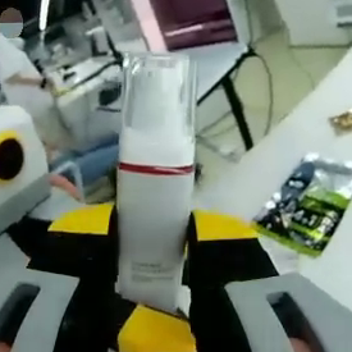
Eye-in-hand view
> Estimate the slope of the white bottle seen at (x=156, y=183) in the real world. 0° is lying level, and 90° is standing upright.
54°
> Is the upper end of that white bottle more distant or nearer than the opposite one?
Nearer
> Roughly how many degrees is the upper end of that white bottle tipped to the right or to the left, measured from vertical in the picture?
Right by 3°
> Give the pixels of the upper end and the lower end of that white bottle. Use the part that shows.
(x=163, y=54) and (x=148, y=310)
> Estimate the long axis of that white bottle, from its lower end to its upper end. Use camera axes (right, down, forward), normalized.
[0.06, -0.98, -0.21]
